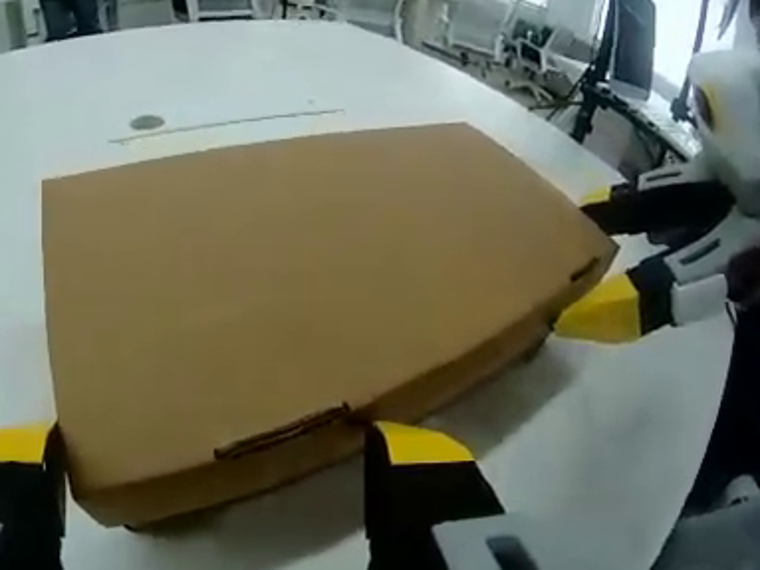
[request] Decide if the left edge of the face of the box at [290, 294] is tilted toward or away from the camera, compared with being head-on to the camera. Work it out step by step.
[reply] Normal (right, down, forward): x=0.28, y=-0.67, z=-0.69
Result: Toward
